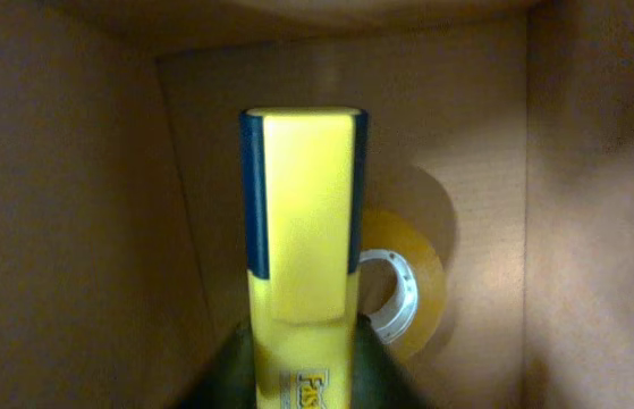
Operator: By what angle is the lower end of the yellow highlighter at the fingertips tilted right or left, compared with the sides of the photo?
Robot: 0 degrees
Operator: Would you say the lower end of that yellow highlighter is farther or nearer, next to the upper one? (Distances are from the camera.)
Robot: Farther
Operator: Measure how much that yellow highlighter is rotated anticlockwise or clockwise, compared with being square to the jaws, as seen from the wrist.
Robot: 0 degrees
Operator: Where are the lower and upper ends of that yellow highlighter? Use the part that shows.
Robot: 302,408 and 301,107
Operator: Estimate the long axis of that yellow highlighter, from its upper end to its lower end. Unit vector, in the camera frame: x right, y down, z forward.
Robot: x=-0.01, y=0.95, z=0.31
